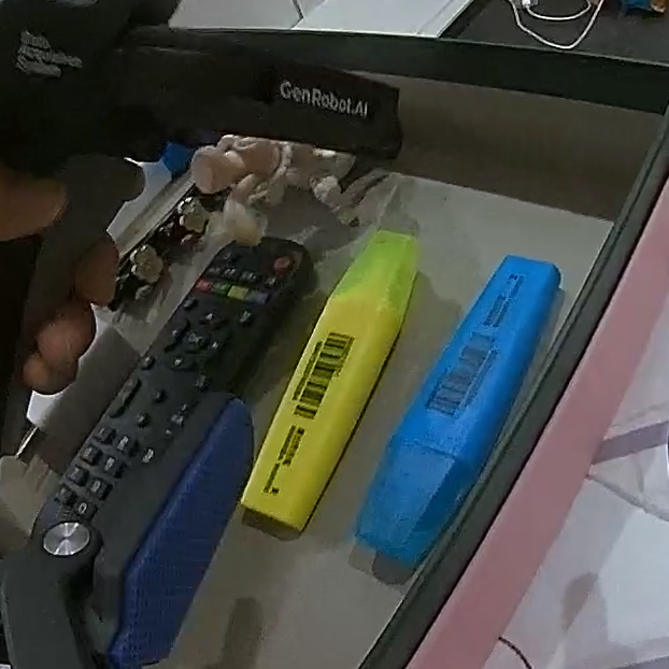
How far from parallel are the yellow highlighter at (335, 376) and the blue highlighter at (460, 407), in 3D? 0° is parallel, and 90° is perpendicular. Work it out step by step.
Ends: upper (401, 232); lower (271, 520)
Axis, lower to upper (right, down, forward): x=0.40, y=-0.85, z=0.33
Other ends: upper (531, 254); lower (387, 558)
Other axis, lower to upper: x=0.48, y=-0.77, z=0.41
Result: 8°
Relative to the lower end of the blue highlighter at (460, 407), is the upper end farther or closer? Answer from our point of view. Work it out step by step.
Ends: upper (531, 254); lower (387, 558)
Axis, lower to upper (right, down, forward): x=0.48, y=-0.77, z=0.41
Result: farther
